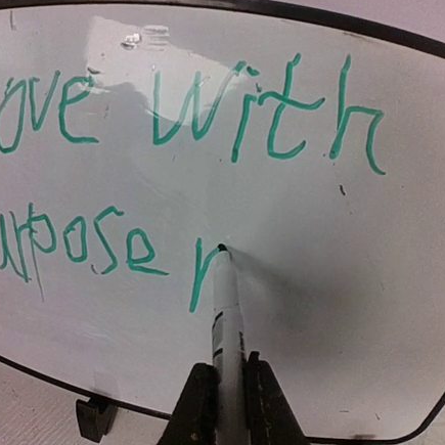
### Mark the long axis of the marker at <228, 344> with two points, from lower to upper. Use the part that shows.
<233, 444> and <224, 244>

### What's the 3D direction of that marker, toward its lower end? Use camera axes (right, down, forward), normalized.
[0.02, 0.52, -0.85]

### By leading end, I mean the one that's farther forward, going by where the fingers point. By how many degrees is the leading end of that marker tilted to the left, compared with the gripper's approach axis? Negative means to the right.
2

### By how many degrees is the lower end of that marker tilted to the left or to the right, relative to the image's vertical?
right by 3°

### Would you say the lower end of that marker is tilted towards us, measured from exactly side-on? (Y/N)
Y

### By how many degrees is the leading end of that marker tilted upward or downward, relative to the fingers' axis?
up by 2°

